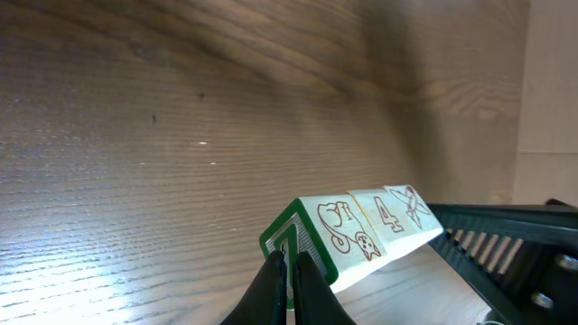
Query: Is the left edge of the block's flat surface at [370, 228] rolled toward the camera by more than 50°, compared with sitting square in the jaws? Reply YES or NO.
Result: NO
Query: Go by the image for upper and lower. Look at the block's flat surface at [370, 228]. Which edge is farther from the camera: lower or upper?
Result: Upper.
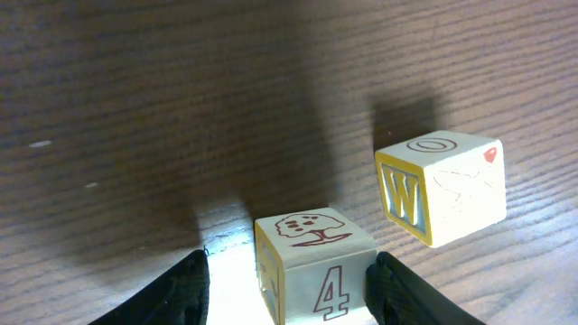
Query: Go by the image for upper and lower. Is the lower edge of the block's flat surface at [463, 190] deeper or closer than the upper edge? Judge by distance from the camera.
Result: Deeper.
